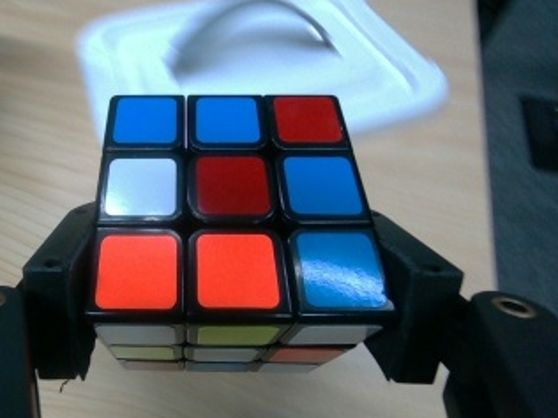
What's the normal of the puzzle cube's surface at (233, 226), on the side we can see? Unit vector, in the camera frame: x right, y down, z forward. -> [0.21, -0.50, -0.84]
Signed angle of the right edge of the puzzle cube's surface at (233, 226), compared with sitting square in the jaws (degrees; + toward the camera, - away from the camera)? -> 1
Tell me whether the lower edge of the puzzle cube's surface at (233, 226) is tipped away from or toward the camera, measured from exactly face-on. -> Toward.
